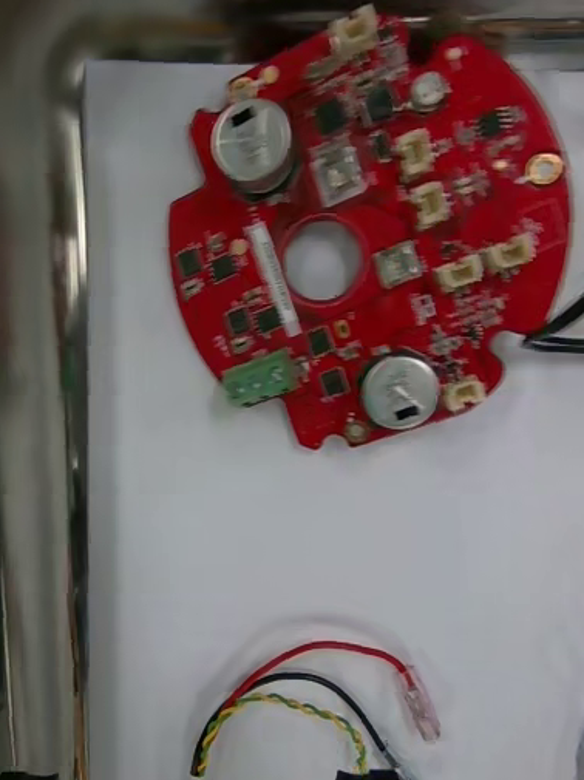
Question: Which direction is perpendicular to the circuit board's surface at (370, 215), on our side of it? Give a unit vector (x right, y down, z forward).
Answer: [-0.09, 0.11, -0.99]

